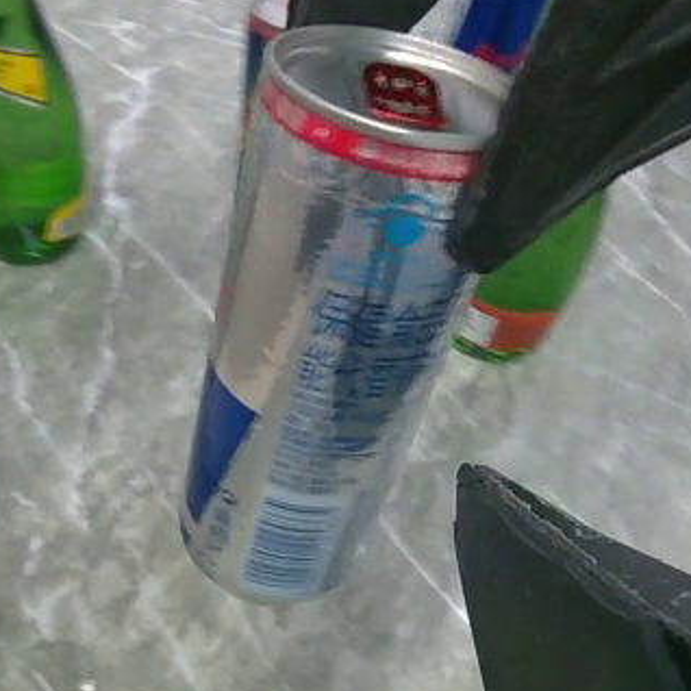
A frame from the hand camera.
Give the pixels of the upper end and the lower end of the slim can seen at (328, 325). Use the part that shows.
(400, 35) and (260, 601)

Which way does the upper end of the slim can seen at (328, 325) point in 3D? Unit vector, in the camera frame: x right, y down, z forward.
x=0.21, y=-0.81, z=-0.55

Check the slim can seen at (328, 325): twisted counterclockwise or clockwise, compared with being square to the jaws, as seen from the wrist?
clockwise

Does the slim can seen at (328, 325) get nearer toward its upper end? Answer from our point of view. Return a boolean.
true

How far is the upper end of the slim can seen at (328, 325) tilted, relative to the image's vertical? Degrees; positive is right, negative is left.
14

